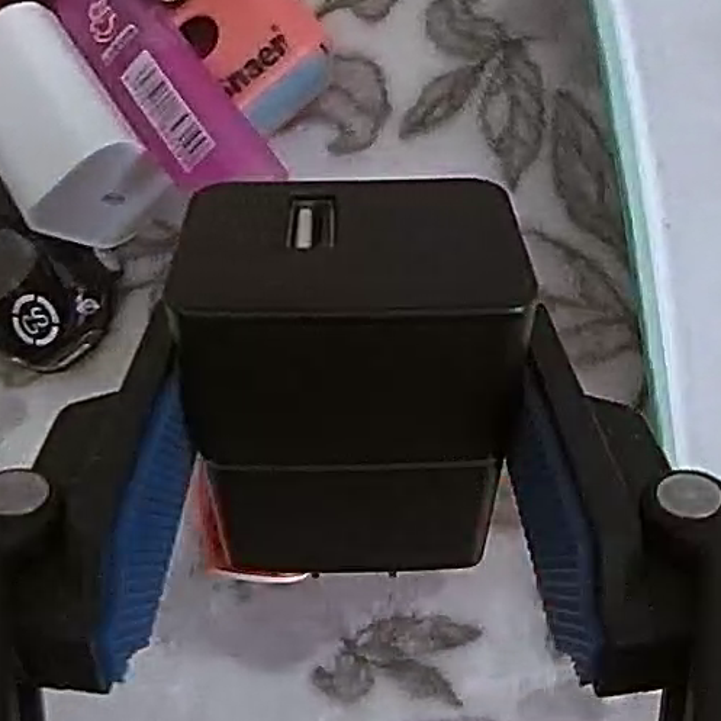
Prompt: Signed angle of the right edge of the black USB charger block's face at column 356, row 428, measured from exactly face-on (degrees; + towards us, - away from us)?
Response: 1

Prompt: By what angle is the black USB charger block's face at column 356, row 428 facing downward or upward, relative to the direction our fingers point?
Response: down by 3°

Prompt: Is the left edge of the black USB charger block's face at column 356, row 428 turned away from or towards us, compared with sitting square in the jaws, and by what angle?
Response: away by 2°

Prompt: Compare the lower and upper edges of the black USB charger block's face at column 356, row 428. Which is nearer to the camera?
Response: upper

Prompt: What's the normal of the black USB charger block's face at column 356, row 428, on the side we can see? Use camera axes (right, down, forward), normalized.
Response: [-0.01, 0.57, -0.82]

